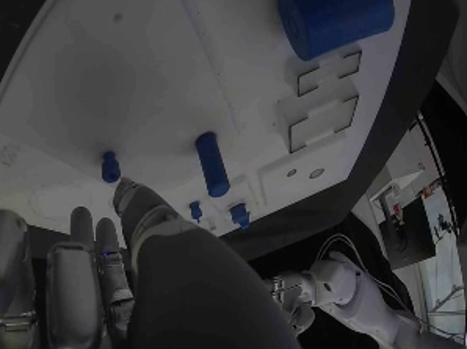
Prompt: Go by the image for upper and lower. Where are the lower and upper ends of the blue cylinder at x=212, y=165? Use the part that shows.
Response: x=220, y=196 and x=204, y=134

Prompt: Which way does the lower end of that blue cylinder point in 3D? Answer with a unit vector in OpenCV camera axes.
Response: x=0.29, y=0.87, z=-0.40

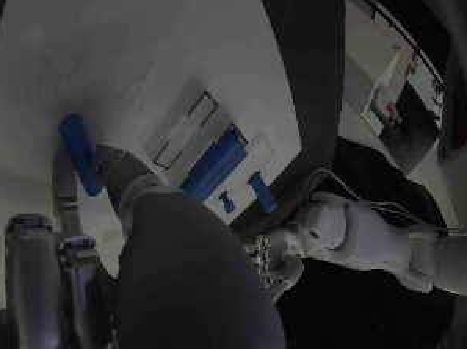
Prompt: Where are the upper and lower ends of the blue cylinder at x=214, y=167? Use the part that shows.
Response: x=242, y=137 and x=186, y=196

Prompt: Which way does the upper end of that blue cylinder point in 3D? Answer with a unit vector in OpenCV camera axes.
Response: x=0.78, y=-0.62, z=-0.11

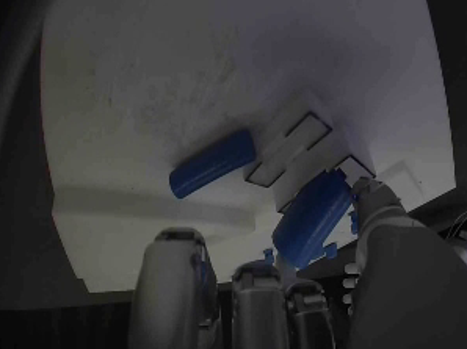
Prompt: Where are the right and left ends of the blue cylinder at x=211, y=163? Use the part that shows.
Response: x=253, y=143 and x=170, y=187

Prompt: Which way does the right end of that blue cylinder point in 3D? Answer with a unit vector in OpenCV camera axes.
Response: x=0.90, y=-0.33, z=-0.29

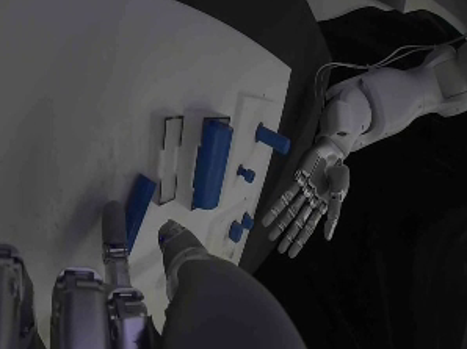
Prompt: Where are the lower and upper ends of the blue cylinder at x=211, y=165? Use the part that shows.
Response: x=204, y=210 and x=218, y=120

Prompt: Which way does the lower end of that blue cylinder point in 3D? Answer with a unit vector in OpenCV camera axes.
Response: x=-0.24, y=0.90, z=0.36

